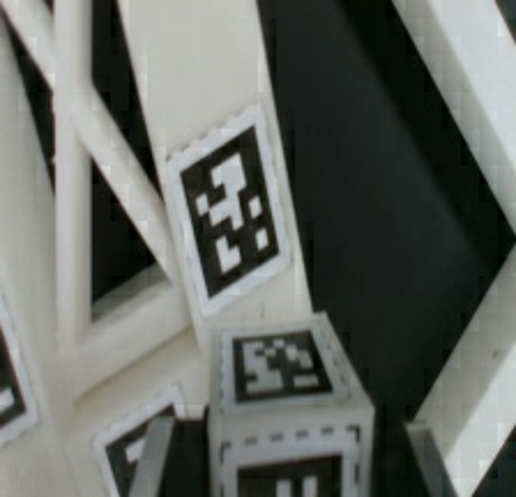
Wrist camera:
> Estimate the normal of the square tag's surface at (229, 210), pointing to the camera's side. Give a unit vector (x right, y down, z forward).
(0.06, 0.17, -0.98)
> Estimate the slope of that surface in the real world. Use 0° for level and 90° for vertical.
3 deg.
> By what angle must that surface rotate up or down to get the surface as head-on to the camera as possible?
Turn it up by 6 deg.
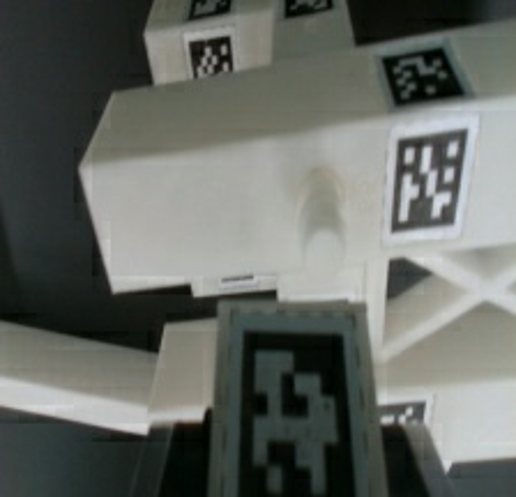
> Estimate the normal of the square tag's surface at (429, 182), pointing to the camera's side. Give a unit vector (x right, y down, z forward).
(-0.04, 0.58, -0.81)
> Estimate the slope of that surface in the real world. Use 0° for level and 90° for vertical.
3 deg.
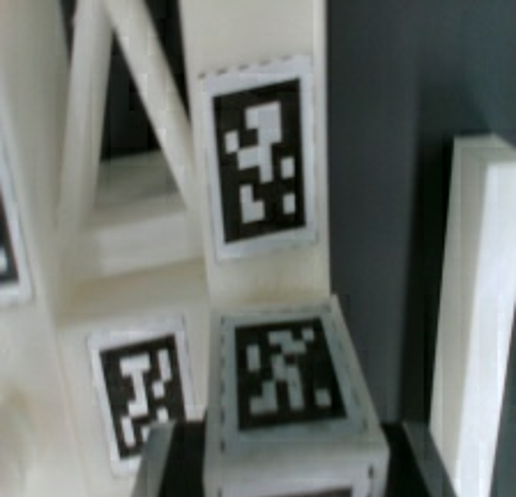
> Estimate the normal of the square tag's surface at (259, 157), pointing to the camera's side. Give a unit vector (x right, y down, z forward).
(0.00, 0.34, -0.94)
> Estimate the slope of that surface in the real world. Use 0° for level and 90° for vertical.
2 deg.
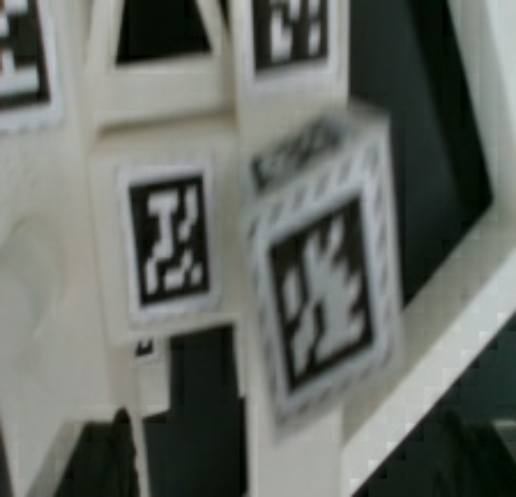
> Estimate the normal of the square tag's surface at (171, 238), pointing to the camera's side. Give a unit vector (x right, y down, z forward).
(0.13, 0.30, -0.95)
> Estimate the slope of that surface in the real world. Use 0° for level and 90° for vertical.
3 deg.
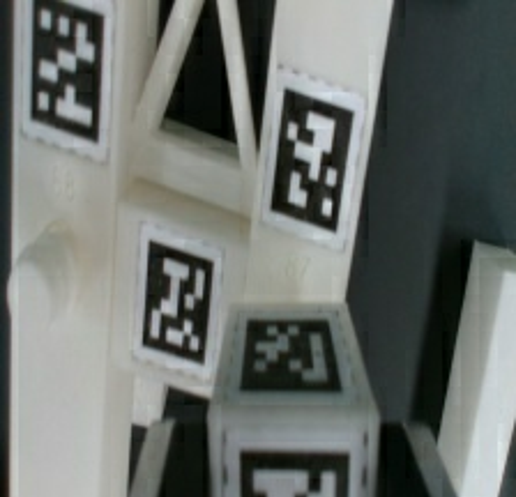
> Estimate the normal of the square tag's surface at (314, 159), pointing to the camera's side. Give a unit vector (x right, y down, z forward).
(-0.04, 0.25, -0.97)
